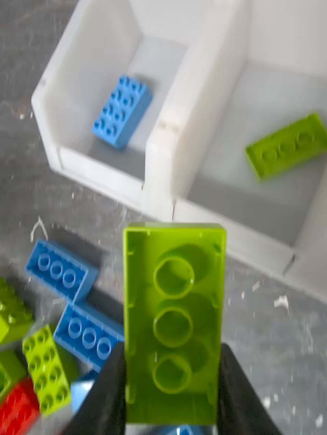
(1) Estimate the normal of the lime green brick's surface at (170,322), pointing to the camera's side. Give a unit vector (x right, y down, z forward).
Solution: (-0.08, 0.03, -1.00)
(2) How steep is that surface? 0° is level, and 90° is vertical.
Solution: 16 degrees.
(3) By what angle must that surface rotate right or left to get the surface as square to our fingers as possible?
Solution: Turn it right by 3 degrees.
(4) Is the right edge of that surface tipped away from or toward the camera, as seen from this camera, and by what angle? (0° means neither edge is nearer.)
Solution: Toward the camera by 3 degrees.
